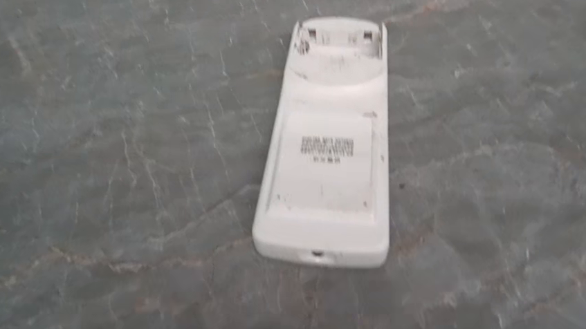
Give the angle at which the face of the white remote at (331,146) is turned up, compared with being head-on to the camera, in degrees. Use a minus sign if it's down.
42
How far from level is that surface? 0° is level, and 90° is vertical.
2°.
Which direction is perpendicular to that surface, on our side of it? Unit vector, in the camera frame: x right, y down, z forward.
x=-0.02, y=-0.64, z=-0.77
